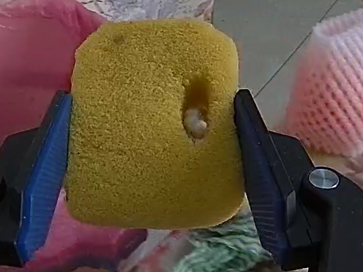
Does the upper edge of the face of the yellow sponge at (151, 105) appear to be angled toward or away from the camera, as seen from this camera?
Away

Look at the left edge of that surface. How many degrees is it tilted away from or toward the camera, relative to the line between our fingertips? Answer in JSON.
{"direction": "away", "degrees": 5}

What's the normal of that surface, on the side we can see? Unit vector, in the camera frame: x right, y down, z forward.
[-0.01, -0.34, -0.94]

